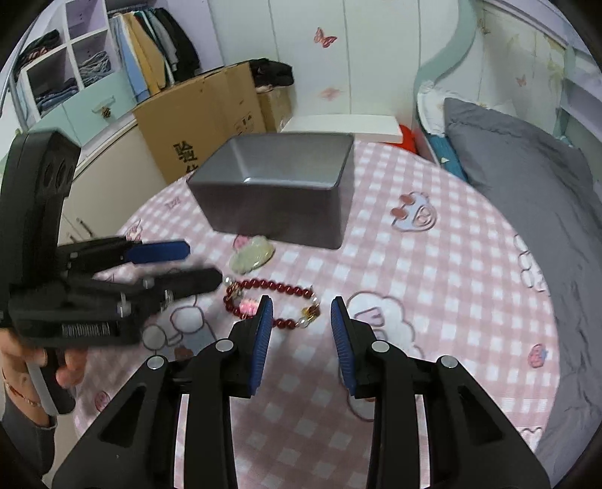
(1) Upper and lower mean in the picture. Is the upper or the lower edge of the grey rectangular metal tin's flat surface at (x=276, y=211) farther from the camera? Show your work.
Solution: Normal (right, down, forward): (-0.29, 0.76, -0.58)
Result: the lower edge
